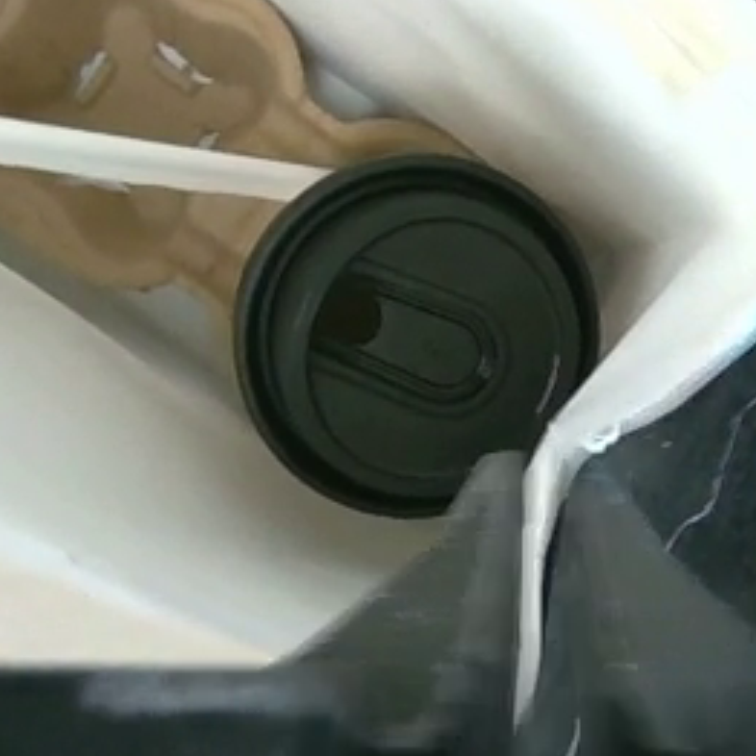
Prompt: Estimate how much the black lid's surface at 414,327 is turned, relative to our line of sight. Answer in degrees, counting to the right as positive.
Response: -3

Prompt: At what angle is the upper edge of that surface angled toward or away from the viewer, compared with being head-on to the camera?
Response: 3° toward the viewer

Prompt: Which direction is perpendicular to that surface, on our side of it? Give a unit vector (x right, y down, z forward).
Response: [-0.08, 0.10, -0.99]

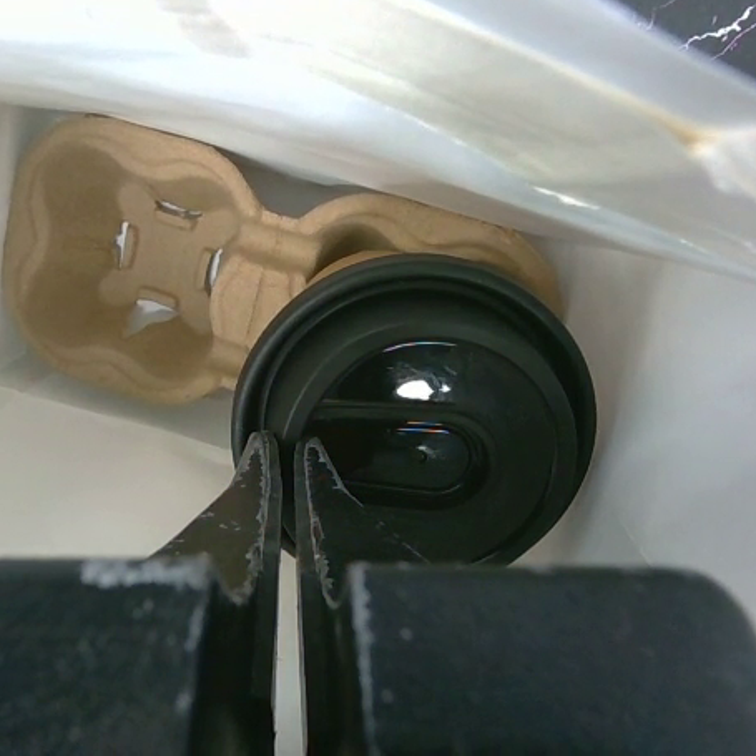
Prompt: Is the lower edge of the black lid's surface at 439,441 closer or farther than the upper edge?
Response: farther

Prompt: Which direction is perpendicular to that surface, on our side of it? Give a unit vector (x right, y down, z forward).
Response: [0.03, 0.30, -0.95]

